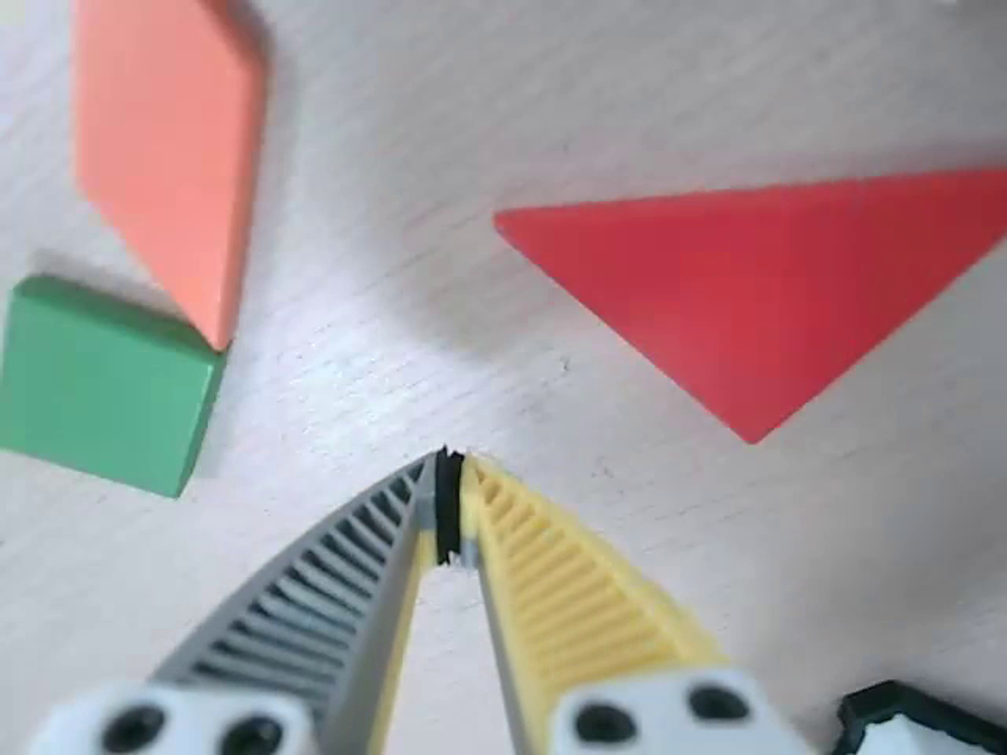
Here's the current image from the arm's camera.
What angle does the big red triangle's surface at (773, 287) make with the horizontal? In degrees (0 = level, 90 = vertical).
2°
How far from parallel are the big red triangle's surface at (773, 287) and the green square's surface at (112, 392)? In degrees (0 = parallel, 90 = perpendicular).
2°
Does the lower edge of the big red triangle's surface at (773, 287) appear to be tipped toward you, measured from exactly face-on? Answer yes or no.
no
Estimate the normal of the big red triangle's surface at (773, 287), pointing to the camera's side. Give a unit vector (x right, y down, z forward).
x=0.05, y=0.48, z=-0.88
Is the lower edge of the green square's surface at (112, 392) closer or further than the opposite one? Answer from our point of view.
further
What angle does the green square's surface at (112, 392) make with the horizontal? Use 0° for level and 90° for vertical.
1°
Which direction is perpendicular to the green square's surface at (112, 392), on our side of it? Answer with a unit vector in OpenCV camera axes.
x=0.07, y=0.50, z=-0.86
